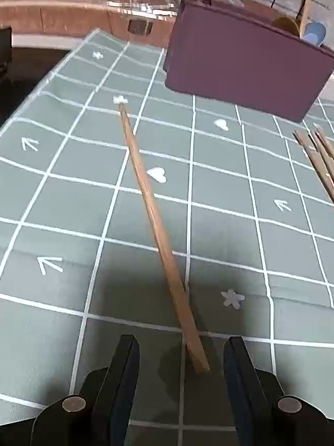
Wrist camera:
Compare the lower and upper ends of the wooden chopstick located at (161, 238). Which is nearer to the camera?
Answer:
the lower end
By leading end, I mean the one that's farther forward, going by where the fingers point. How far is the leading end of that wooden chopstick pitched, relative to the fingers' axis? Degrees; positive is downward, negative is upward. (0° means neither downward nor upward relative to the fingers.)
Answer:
-42
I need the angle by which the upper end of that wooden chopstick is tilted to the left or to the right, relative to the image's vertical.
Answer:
17° to the left
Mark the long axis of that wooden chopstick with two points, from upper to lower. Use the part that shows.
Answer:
(120, 104) and (203, 372)
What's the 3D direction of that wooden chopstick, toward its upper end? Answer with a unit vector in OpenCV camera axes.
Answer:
(-0.25, -0.74, 0.62)
